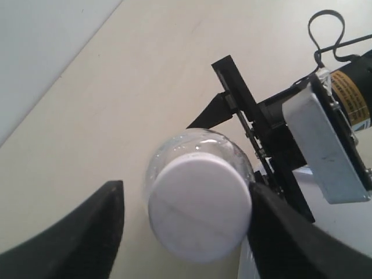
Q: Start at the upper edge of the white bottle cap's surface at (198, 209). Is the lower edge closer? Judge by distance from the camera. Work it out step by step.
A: Normal (right, down, forward): x=-0.03, y=0.08, z=-1.00
Result: no
